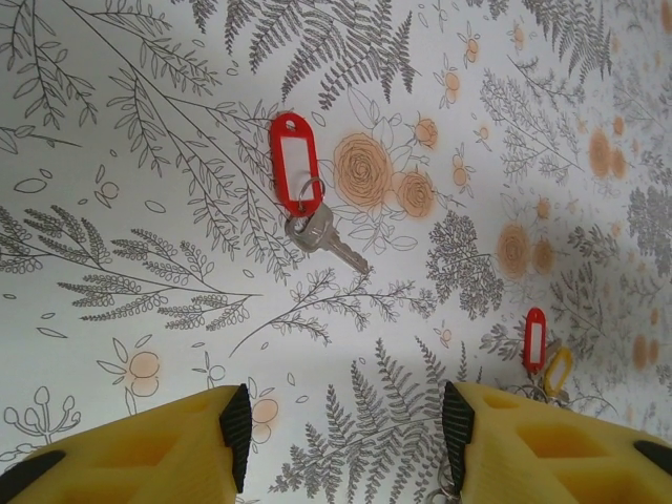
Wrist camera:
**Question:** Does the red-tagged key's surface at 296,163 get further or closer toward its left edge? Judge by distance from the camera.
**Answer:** Closer.

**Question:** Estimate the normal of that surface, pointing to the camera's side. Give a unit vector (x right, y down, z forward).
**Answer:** [0.54, -0.05, -0.84]

